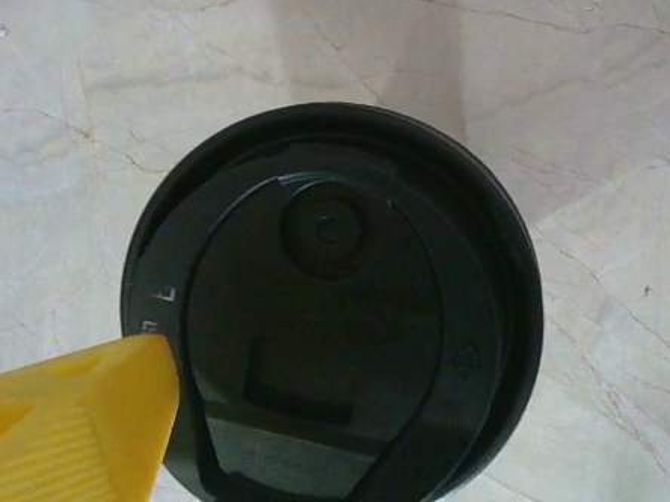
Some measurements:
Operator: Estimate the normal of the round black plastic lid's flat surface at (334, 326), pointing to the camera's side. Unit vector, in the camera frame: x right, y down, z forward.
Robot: x=-0.25, y=0.20, z=-0.95
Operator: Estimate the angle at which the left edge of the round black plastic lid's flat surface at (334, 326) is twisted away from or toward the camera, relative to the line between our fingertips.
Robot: 5 degrees away from the camera
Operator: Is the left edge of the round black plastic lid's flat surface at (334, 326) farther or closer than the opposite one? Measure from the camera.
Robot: Farther
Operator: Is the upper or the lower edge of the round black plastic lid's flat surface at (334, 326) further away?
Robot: The lower edge
